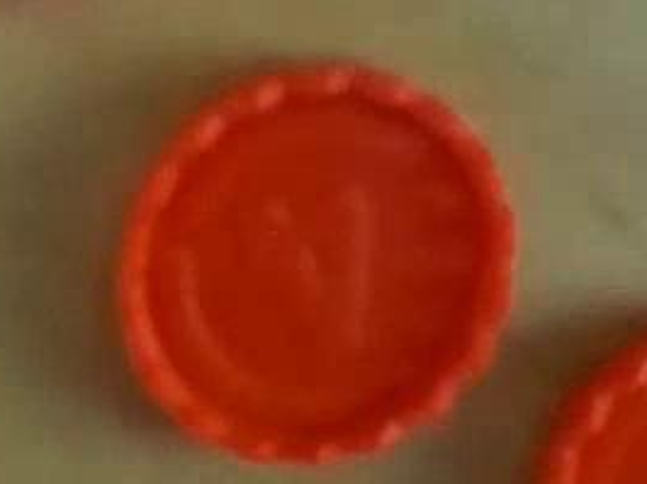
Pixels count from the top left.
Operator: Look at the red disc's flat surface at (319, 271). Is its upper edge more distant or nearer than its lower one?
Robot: Nearer.
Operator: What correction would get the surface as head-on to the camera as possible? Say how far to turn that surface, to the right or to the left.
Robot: Turn it left by 12°.
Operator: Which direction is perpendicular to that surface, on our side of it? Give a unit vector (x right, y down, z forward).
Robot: x=0.20, y=0.27, z=-0.94
